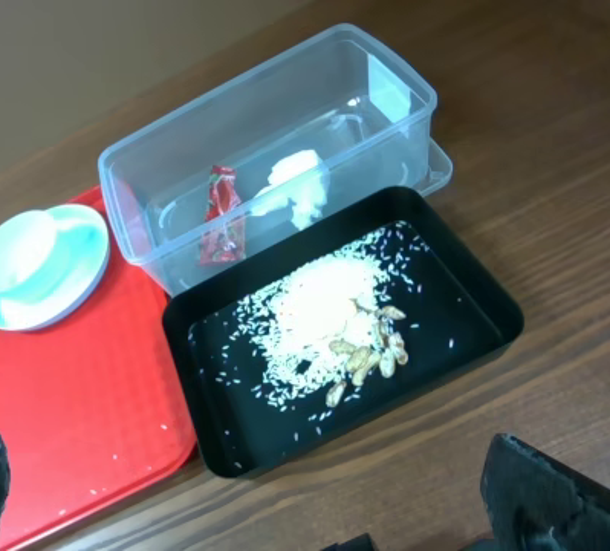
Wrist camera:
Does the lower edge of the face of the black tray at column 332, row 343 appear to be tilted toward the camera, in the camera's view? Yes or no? yes
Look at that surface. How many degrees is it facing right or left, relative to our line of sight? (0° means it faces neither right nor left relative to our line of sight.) left by 11 degrees
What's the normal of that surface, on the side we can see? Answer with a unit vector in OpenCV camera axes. x=-0.22, y=-0.53, z=-0.82
